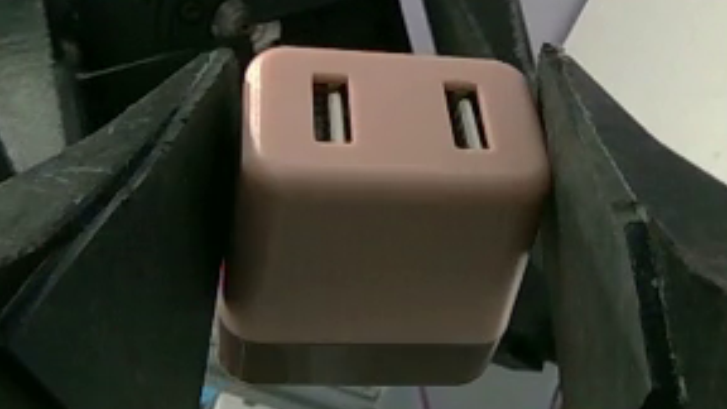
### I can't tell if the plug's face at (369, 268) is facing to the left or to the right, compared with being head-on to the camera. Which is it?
To the right

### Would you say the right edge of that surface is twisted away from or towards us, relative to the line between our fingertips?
Away from us

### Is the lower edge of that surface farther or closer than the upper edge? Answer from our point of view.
Farther

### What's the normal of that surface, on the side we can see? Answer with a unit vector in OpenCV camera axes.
[0.09, 0.70, -0.71]

